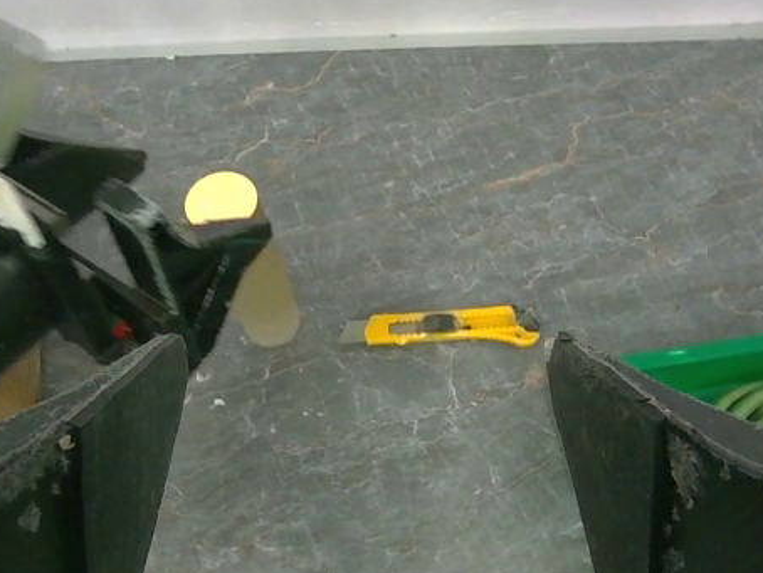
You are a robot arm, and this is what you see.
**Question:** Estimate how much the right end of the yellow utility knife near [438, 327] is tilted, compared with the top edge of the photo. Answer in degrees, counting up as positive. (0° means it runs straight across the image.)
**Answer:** 4

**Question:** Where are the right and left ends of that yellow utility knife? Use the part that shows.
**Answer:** [538, 321] and [340, 334]

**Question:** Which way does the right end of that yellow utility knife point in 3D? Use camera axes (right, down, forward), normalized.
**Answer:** x=1.00, y=-0.07, z=-0.01

